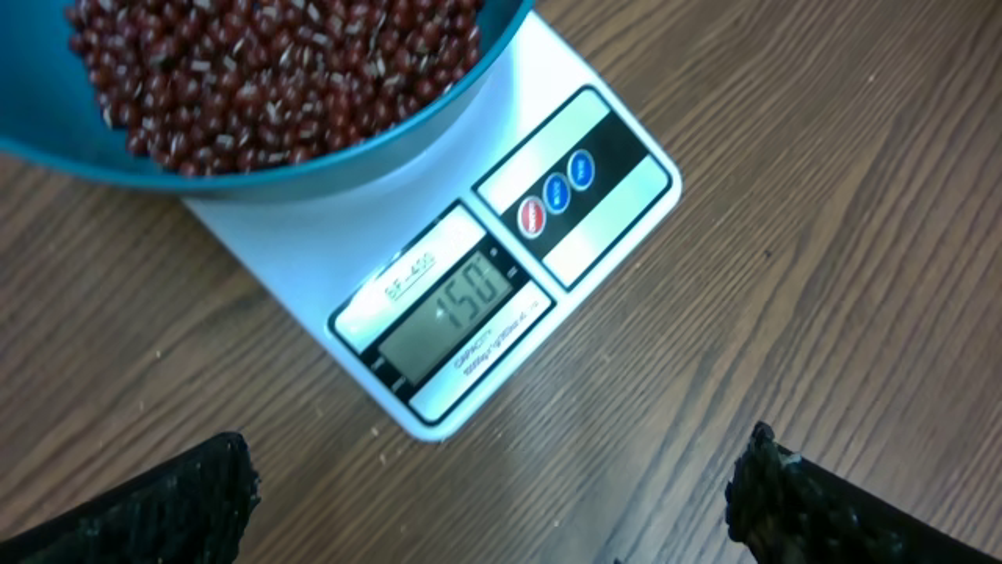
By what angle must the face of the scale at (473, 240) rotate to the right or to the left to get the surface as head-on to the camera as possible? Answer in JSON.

{"turn": "left", "degrees": 6}

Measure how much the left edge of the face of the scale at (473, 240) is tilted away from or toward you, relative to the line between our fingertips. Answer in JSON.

{"direction": "toward", "degrees": 9}

